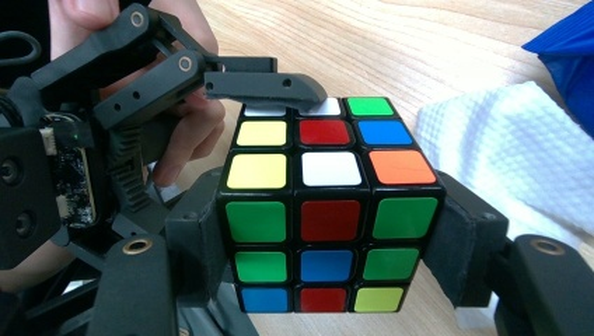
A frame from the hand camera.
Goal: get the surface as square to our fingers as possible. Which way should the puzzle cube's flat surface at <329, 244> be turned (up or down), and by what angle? Turn it 15° up
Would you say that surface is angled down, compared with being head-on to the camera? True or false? True
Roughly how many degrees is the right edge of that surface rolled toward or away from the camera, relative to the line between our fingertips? 2° away
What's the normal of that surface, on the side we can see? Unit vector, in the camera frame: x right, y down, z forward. [0.05, 0.55, -0.84]
